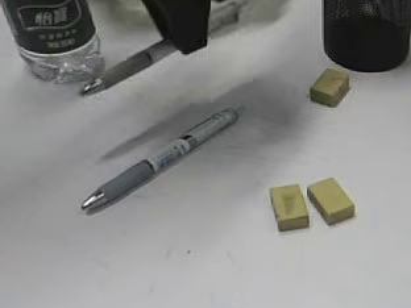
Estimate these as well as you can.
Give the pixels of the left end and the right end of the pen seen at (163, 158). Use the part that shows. (83, 211) and (239, 109)
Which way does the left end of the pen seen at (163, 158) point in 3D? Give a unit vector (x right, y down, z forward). [-0.72, 0.52, -0.46]
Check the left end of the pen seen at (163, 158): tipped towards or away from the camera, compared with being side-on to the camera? towards
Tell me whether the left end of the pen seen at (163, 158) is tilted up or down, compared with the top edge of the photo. down
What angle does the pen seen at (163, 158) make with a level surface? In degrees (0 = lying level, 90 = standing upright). 0 degrees
